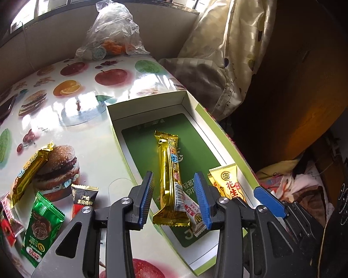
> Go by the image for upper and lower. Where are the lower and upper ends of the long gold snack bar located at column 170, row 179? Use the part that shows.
column 174, row 227 and column 167, row 130
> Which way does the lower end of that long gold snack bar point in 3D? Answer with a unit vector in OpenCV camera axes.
x=0.07, y=0.68, z=-0.73
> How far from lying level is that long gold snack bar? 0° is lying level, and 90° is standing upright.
12°
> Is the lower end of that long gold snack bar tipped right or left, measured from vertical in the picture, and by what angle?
right by 4°
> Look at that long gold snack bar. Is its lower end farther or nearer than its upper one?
nearer
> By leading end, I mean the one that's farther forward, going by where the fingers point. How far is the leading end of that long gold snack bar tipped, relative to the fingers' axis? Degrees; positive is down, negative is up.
-29
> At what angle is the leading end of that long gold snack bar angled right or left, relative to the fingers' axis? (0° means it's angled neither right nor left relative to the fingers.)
left by 4°
